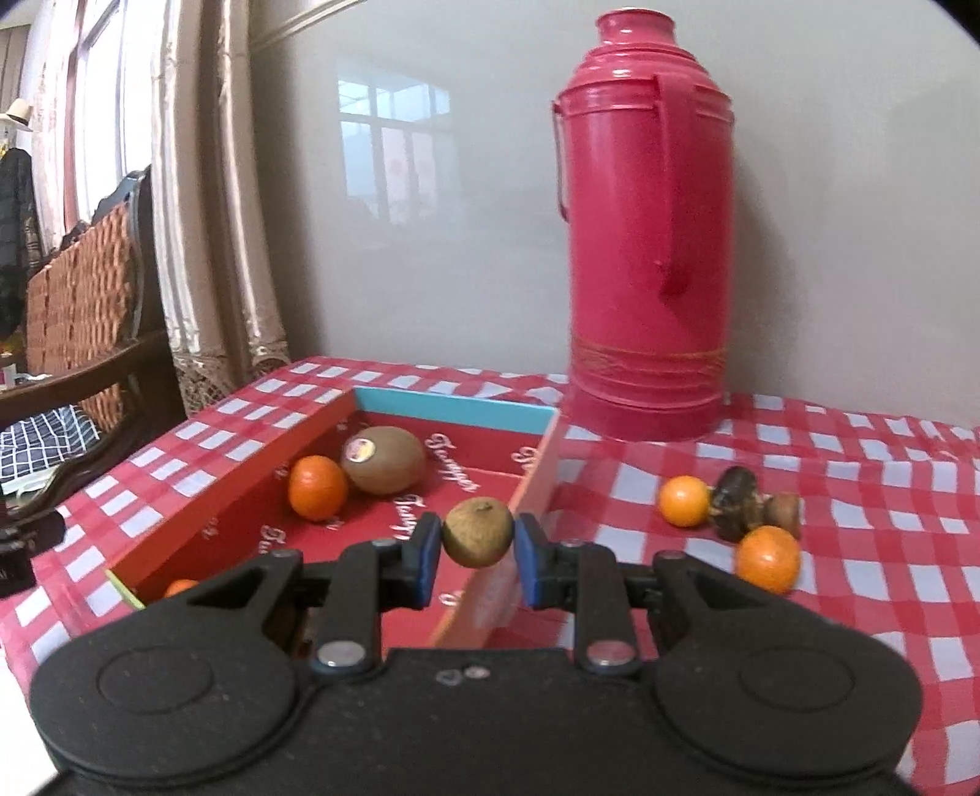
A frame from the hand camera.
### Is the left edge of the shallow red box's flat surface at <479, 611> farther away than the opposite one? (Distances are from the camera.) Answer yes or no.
no

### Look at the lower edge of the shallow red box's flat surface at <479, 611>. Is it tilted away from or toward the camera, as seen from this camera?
away from the camera

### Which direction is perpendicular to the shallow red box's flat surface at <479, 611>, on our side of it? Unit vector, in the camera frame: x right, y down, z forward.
x=0.93, y=0.10, z=-0.35

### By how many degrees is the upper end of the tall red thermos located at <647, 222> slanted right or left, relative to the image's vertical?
2 deg left

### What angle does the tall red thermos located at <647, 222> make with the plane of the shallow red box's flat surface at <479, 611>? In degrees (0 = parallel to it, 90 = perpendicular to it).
2 deg

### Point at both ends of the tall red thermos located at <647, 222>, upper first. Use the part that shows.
<625, 8> and <641, 441>

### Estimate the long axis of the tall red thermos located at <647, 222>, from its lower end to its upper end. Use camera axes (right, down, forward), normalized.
x=-0.08, y=-0.91, z=-0.41

